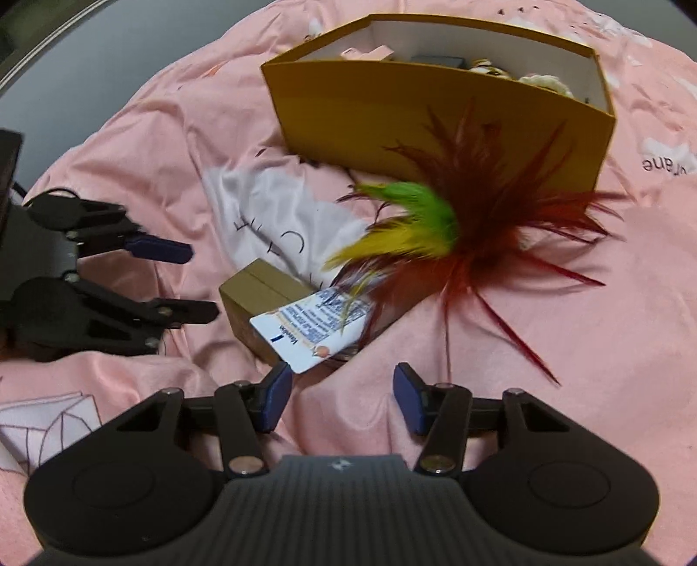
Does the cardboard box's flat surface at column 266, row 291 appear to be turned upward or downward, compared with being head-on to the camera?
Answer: Up
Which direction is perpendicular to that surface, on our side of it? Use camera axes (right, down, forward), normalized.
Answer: x=-0.04, y=-0.73, z=-0.68
